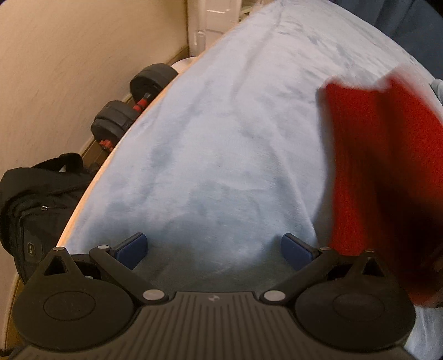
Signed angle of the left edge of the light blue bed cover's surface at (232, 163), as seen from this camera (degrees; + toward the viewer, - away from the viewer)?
8
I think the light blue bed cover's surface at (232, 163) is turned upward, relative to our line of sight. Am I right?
Yes.
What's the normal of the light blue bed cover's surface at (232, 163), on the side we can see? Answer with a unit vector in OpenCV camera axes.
(0.08, -0.44, -0.89)
